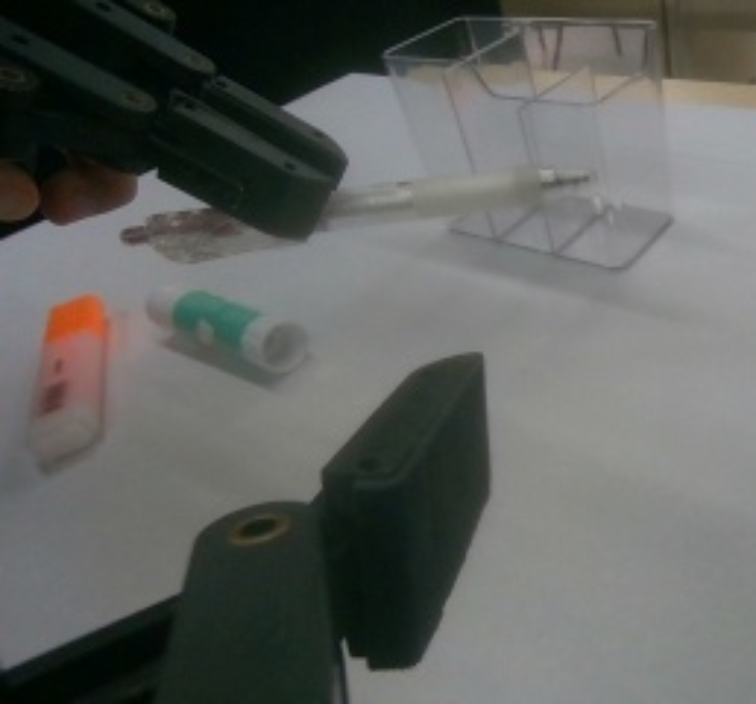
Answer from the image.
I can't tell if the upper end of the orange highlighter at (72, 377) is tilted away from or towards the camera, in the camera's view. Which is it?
Away from the camera.
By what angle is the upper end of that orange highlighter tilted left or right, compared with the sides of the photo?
Right by 6 degrees.
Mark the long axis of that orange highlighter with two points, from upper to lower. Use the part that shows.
(80, 295) and (64, 461)
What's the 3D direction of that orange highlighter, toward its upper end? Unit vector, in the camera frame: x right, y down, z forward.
(-0.24, -0.56, 0.79)
